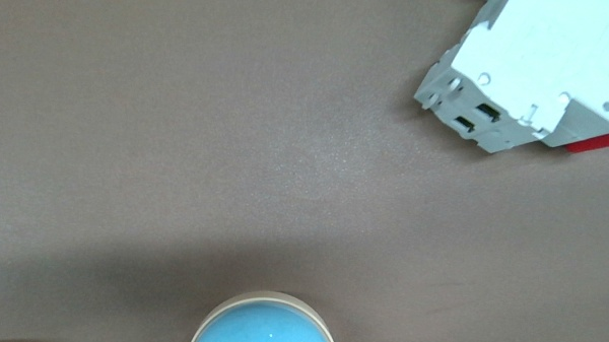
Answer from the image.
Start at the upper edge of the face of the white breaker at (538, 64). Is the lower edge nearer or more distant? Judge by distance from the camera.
nearer
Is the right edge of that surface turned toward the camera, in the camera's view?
no
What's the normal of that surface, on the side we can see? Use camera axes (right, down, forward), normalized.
(0.09, -0.13, -0.99)
